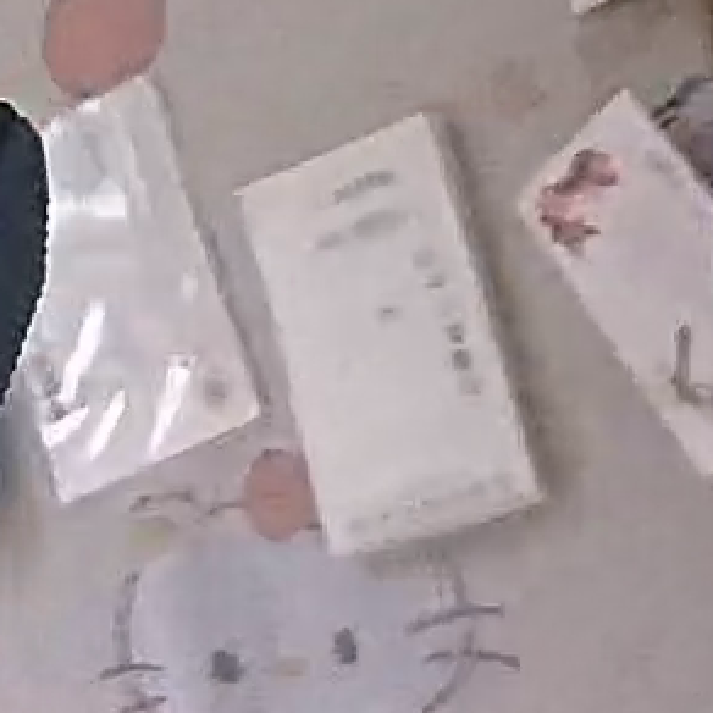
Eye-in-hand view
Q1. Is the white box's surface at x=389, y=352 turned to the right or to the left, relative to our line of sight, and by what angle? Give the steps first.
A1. Normal (right, down, forward): [-0.48, -0.10, -0.87]
Result: to the left by 28°

